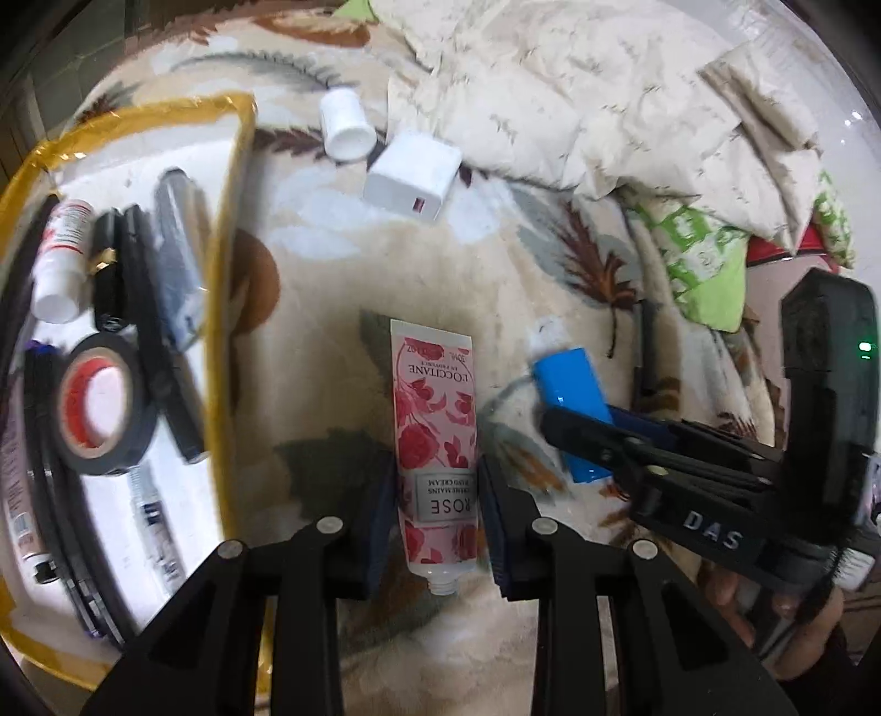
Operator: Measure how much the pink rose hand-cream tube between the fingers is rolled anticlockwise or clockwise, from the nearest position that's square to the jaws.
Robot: anticlockwise by 4°
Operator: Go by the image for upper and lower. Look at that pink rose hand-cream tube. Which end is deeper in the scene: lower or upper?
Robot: the upper end
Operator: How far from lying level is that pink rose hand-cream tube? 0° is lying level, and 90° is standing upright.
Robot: 7°
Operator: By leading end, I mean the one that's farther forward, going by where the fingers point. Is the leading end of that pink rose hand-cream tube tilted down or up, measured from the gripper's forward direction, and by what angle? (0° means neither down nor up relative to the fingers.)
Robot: up by 50°
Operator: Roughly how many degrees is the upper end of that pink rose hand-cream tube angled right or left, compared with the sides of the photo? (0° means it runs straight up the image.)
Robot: left by 3°
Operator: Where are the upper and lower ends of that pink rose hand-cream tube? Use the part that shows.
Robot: (429,317) and (446,594)
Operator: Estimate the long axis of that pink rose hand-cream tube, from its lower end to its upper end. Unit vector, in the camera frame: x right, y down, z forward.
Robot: [-0.06, -0.89, 0.45]
